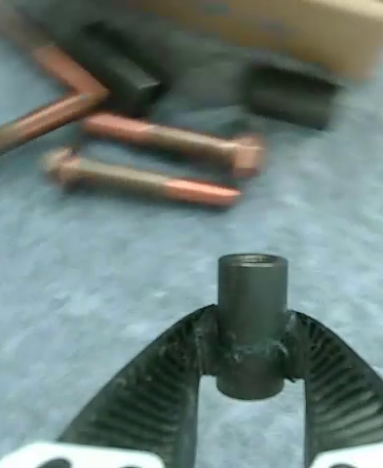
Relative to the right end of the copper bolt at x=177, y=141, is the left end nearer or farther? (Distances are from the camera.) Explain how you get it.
Ends: left x=83, y=119; right x=262, y=160
Axis, right to left (right, down, forward): x=-0.92, y=-0.24, z=0.32
Result: farther

